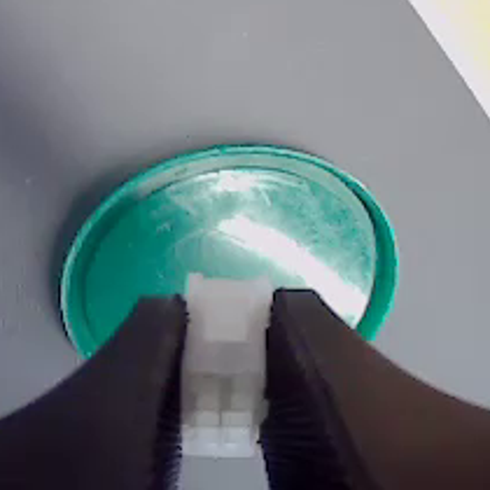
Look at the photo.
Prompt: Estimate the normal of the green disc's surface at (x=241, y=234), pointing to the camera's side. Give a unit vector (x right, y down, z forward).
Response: (0.21, 0.35, -0.91)

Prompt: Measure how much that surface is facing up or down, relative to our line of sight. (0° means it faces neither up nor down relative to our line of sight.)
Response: 20° down.

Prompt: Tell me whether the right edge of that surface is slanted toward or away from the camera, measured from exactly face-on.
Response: Away.

